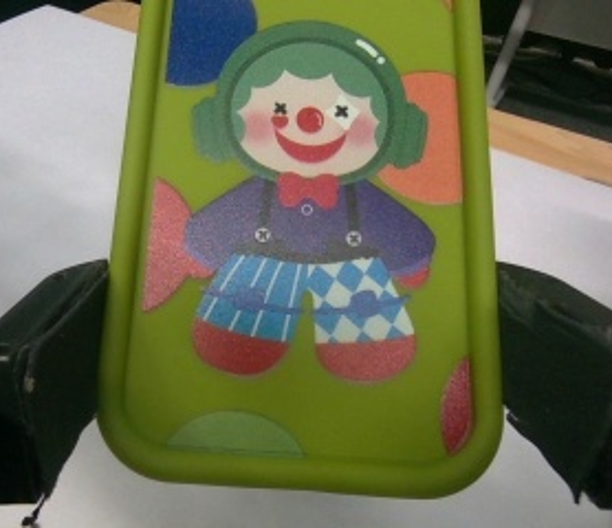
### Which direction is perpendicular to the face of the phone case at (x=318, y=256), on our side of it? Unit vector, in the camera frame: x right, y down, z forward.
(0.08, -0.18, -0.98)

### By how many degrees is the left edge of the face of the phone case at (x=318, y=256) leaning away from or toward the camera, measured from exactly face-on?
Toward by 6 deg.

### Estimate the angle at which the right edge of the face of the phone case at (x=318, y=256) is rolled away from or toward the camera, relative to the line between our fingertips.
Toward by 3 deg.

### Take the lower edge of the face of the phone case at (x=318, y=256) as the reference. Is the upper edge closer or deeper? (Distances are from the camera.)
Deeper.

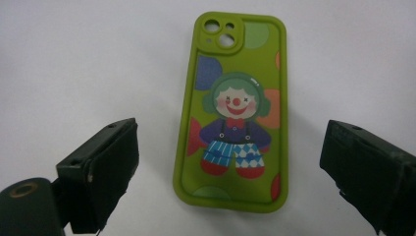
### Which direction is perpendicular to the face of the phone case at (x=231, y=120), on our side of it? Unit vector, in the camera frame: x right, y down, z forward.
(-0.02, -0.28, -0.96)

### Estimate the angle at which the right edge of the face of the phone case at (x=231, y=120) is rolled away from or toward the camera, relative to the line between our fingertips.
Toward by 2 deg.

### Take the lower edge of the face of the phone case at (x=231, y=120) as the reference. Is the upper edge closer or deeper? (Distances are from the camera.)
Deeper.

